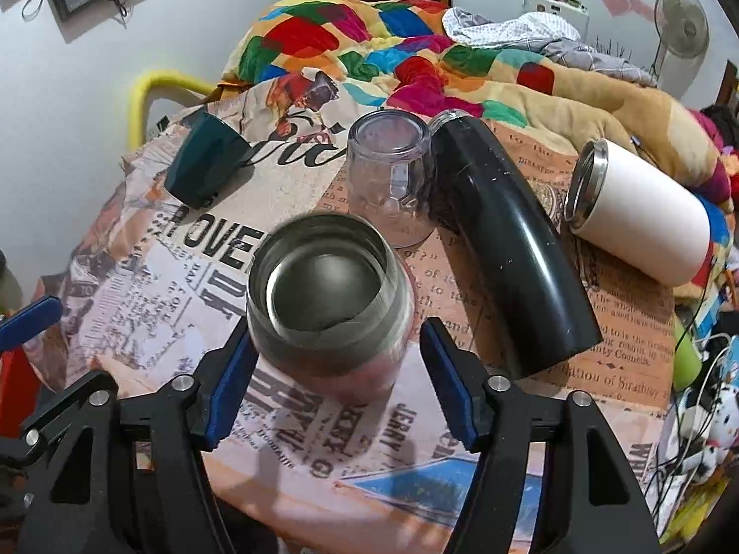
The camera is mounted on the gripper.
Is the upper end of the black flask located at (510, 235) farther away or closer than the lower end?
farther away
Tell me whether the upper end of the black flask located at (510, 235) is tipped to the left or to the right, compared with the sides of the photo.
left
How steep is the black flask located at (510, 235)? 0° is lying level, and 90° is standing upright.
0 deg
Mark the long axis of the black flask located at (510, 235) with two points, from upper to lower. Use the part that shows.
(436, 116) and (564, 363)
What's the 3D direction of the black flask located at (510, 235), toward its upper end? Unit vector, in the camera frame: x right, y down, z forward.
[-0.20, -0.86, 0.47]
